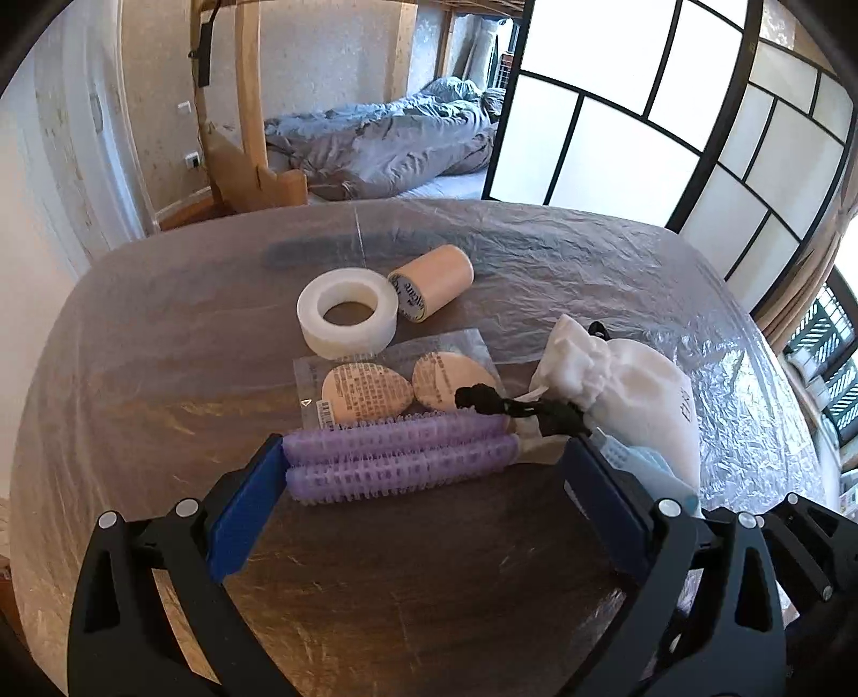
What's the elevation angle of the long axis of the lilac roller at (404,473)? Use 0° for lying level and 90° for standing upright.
1°
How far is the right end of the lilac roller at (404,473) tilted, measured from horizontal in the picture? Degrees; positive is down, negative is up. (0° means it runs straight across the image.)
-10
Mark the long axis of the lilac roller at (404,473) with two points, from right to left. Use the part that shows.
(519,447) and (287,488)
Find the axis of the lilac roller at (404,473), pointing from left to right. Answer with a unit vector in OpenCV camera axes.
(0.97, -0.13, 0.21)
